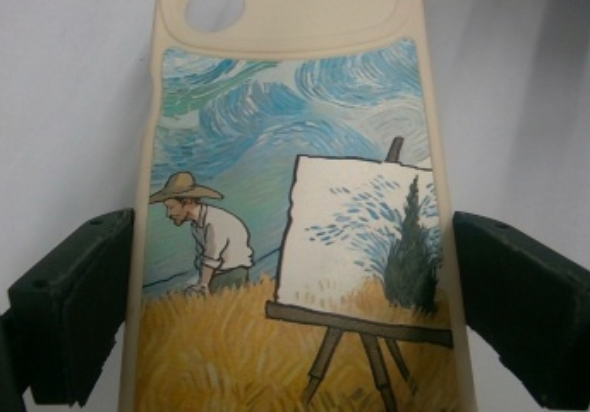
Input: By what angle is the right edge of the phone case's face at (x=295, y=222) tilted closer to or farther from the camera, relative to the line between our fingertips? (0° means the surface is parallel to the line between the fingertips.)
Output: closer to the camera by 1°
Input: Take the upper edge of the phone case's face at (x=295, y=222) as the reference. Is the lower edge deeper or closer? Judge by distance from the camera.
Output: closer
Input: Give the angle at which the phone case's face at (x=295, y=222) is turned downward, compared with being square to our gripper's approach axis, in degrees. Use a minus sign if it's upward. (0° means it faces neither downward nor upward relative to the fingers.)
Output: -33
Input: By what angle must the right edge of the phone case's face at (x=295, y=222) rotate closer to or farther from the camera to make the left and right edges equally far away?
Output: turn it closer to the camera by 5°
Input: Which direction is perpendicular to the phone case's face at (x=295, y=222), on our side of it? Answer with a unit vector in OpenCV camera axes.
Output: x=0.08, y=-0.27, z=-0.96
